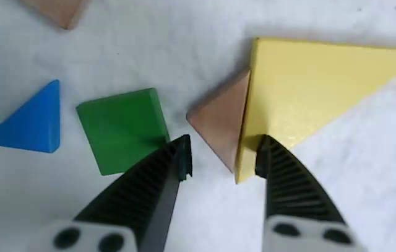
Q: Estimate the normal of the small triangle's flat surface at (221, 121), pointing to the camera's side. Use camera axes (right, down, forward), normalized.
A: [-0.02, 0.41, -0.91]
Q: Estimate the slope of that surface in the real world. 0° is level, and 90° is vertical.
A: 3 degrees
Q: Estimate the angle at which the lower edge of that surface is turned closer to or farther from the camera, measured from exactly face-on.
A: 24 degrees farther
